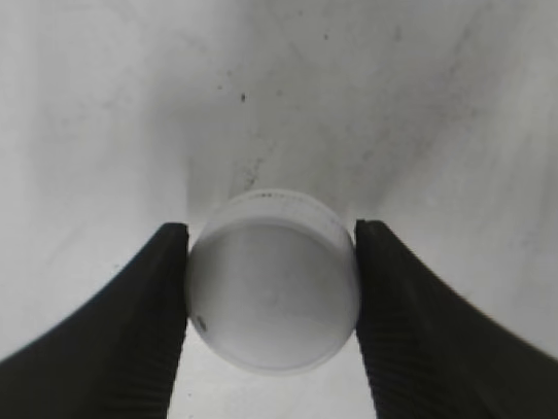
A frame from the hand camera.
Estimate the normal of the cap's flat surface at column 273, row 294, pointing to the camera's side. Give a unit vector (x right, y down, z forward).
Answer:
x=-0.07, y=0.23, z=-0.97
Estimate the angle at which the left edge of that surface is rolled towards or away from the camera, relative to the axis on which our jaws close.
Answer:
6 degrees away.
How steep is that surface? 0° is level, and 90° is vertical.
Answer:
9 degrees.
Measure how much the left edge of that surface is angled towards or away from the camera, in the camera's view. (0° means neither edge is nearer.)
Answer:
5 degrees away.
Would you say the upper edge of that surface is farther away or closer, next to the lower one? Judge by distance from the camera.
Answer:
Closer.
